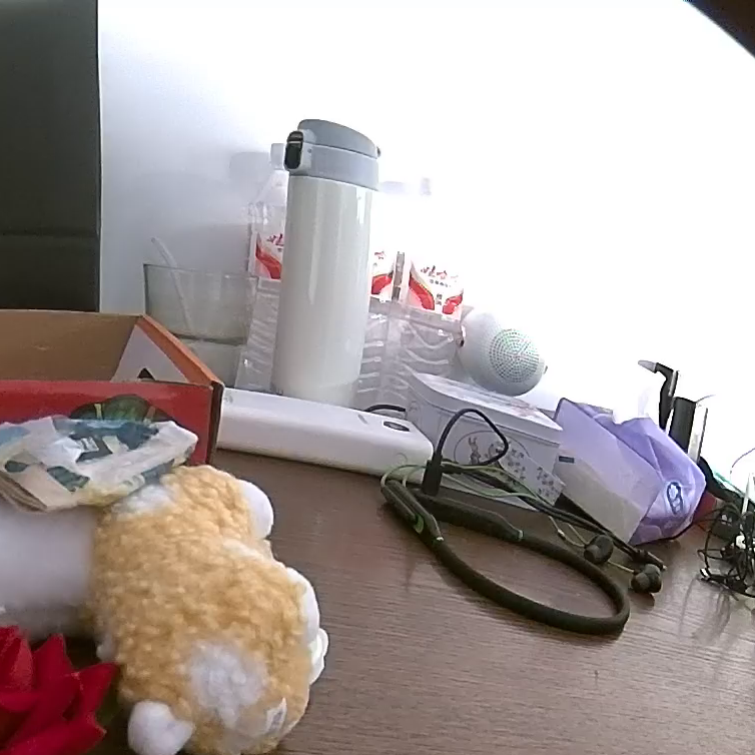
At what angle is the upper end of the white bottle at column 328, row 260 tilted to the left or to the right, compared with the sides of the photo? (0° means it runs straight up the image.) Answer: Right by 5°
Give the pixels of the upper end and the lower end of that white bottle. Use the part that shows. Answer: column 336, row 122 and column 312, row 400
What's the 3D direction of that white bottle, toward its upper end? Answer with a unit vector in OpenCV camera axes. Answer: [0.19, -0.97, -0.16]
